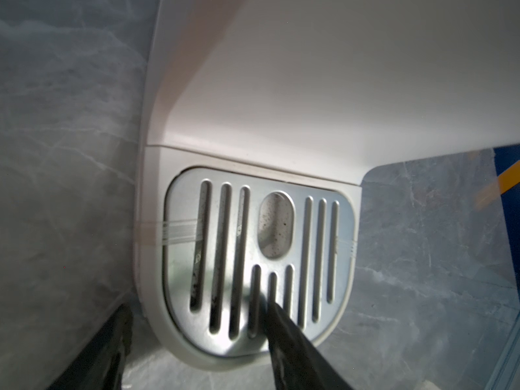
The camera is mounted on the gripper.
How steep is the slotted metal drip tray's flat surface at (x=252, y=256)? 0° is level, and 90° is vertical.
2 degrees.

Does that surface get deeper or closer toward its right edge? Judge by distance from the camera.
Deeper.

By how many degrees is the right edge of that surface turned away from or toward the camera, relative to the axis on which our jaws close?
Away by 22 degrees.

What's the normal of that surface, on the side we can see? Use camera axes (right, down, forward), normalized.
(0.60, -0.02, -0.80)

